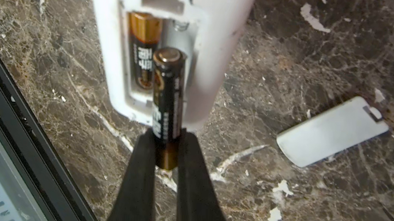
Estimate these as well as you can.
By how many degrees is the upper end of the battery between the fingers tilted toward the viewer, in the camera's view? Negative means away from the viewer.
38
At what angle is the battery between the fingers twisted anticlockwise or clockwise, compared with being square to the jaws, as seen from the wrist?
2° clockwise
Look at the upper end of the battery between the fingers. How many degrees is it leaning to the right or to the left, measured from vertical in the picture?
2° right
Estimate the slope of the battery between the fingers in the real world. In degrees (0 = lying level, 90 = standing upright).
4°
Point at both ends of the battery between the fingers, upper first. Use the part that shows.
[170, 47] and [165, 170]
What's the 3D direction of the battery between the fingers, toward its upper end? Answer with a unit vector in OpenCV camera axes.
x=0.08, y=-0.79, z=-0.61
